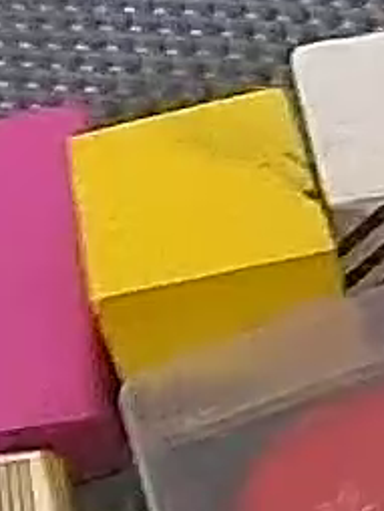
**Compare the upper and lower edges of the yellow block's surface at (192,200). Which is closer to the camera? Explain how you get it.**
Normal (right, down, forward): (-0.25, -0.66, -0.71)
Result: Lower

